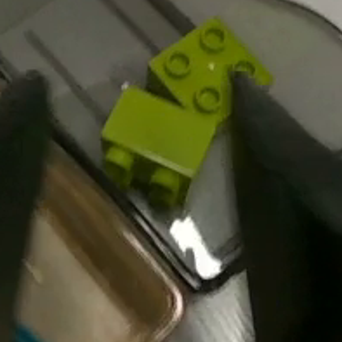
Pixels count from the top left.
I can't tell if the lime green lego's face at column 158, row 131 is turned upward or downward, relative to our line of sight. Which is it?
up
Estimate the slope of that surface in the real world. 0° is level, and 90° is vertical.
7°
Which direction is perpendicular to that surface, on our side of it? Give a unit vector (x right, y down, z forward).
[0.12, -0.37, -0.92]
